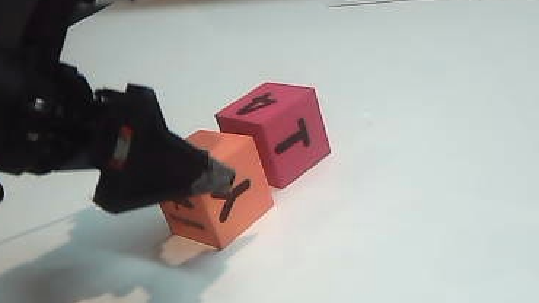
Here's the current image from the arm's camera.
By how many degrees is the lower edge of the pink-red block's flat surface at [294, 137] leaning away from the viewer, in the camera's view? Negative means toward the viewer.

9

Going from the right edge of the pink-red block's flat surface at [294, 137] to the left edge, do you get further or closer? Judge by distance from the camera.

closer

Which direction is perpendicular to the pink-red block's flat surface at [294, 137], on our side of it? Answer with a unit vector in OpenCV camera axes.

[0.66, 0.13, -0.74]

